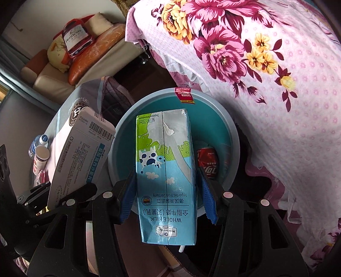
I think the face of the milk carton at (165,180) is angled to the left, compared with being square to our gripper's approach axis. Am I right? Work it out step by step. Normal (right, down, forward): (-0.21, -0.26, -0.94)
Fingers: (-0.02, -0.27, 0.96)
Result: yes
